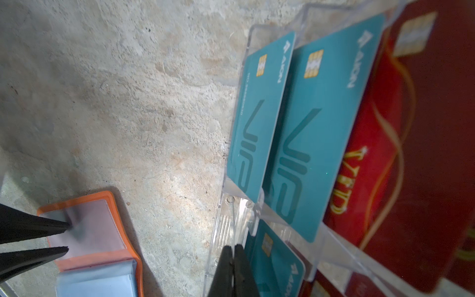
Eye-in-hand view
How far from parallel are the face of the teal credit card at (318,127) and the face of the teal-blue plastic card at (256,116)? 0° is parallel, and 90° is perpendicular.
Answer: 0 deg
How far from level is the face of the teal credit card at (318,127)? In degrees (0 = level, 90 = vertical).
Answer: 58 deg
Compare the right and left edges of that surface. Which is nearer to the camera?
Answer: right
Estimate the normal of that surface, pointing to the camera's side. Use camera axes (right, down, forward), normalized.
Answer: (-0.87, -0.10, -0.48)
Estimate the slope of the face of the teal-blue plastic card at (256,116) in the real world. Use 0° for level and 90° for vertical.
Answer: 58 deg
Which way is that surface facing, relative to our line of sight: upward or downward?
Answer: up
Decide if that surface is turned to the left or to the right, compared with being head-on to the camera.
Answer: left
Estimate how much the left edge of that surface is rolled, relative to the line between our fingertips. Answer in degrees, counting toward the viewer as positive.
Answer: -64
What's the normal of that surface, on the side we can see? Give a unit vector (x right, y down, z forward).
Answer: (-0.87, -0.10, -0.48)
